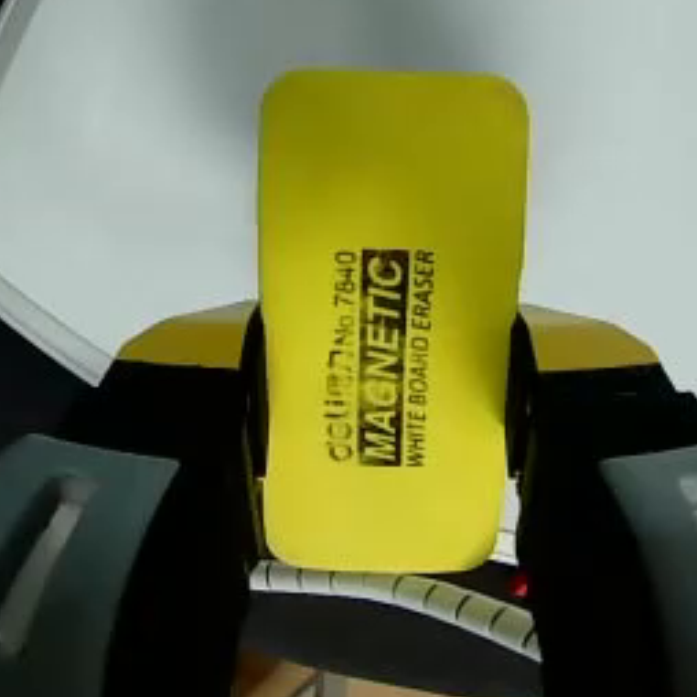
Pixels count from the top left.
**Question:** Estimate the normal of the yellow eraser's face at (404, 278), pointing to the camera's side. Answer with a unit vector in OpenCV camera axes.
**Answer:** (-0.04, 0.24, -0.97)

